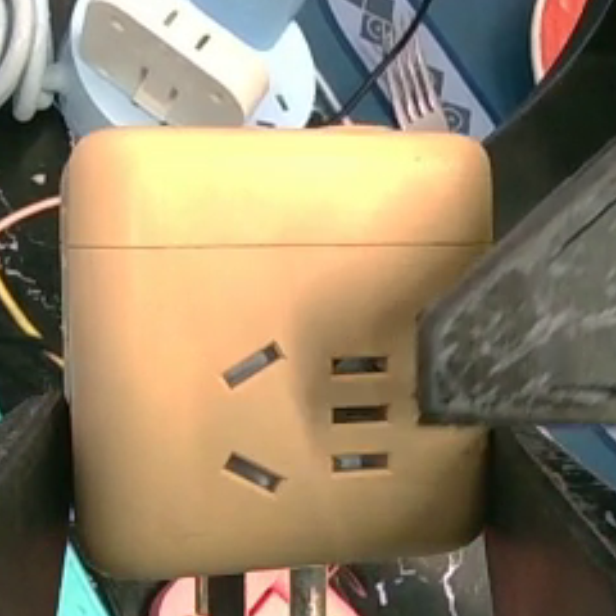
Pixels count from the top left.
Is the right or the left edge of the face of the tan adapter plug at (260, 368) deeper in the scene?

right

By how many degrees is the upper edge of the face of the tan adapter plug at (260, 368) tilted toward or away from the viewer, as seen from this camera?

toward by 10 deg

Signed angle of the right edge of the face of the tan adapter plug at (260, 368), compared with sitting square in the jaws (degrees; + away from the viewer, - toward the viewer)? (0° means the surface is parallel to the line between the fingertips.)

11

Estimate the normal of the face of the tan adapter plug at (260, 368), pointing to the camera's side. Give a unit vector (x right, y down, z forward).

(0.19, 0.12, -0.97)

